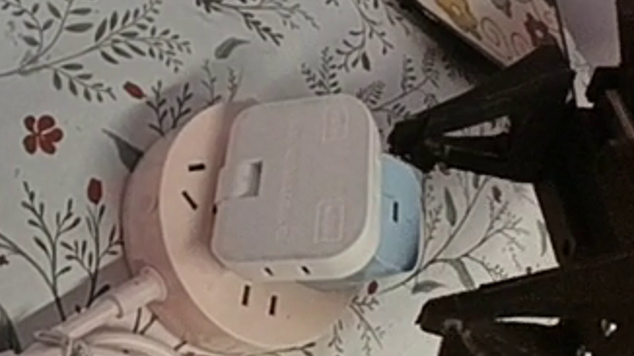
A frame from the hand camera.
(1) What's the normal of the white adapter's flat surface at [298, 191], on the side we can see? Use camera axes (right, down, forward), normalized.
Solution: [-0.24, -0.47, -0.85]
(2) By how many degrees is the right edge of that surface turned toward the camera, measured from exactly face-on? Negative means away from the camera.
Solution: 17
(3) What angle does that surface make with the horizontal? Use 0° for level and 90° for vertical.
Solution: 56 deg
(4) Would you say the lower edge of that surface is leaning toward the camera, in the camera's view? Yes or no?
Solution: Yes
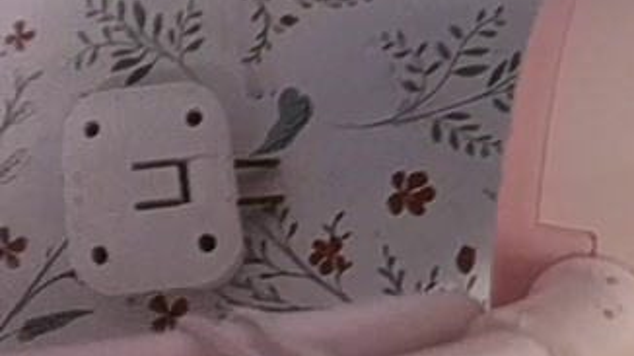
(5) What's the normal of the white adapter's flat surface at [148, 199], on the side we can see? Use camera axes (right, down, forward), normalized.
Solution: [0.00, -0.24, -0.97]
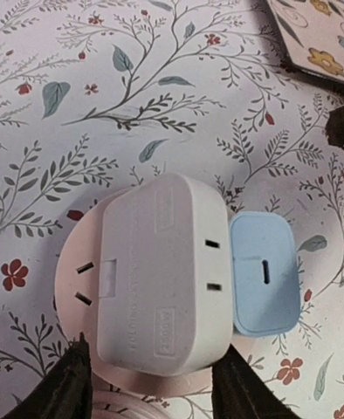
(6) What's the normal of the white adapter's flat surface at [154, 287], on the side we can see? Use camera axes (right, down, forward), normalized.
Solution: [-0.61, -0.28, -0.74]
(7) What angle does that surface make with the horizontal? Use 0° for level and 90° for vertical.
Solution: 49 deg
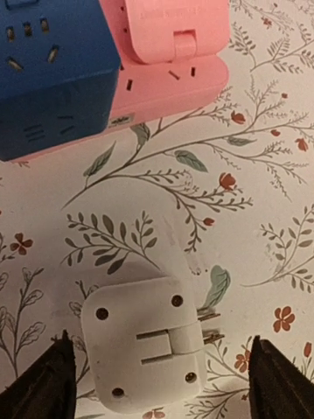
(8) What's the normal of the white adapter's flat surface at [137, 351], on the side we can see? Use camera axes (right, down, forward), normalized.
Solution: [0.16, -0.29, -0.94]
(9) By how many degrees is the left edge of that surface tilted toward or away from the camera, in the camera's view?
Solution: 6 deg toward
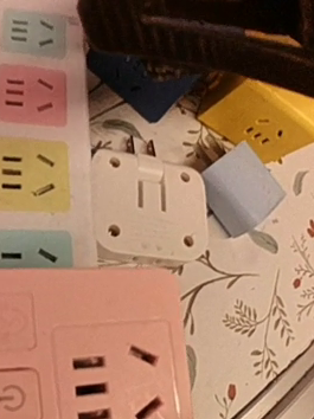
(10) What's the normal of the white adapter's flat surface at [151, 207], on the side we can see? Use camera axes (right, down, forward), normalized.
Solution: [0.46, -0.37, -0.81]
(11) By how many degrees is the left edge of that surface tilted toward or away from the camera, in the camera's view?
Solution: 29 deg toward
